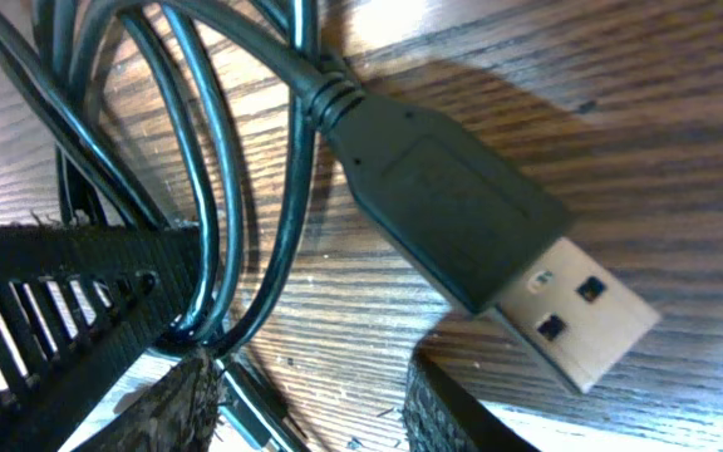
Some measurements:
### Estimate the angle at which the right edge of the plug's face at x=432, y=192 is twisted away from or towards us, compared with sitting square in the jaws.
16° towards

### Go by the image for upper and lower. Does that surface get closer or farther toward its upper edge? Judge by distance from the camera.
Farther

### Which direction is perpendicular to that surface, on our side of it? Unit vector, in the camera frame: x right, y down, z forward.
[-0.17, -0.14, -0.97]

